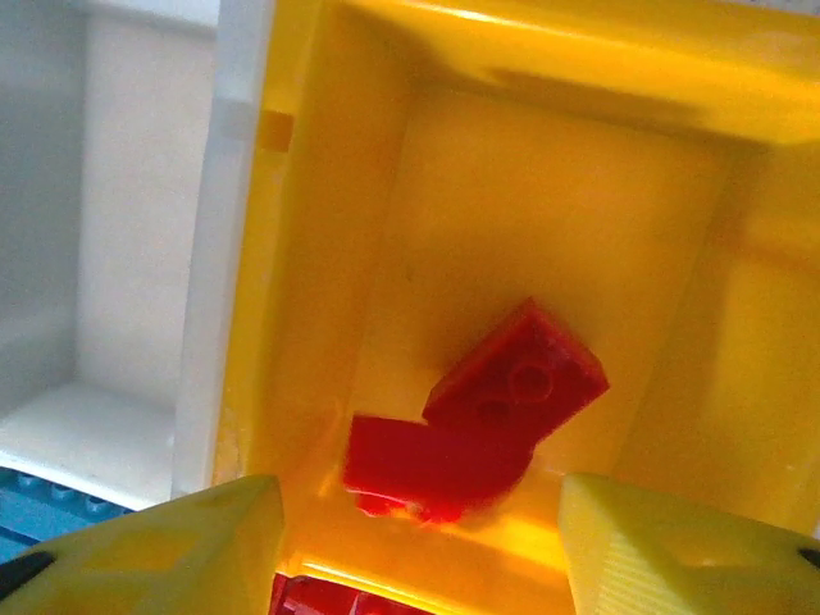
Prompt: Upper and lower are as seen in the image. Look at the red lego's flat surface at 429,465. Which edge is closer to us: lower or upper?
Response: the lower edge

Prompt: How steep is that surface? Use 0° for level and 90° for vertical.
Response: 44°

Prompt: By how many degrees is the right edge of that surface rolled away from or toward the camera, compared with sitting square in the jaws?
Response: 0°

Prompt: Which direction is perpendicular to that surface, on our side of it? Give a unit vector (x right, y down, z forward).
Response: x=-0.02, y=-0.50, z=-0.86

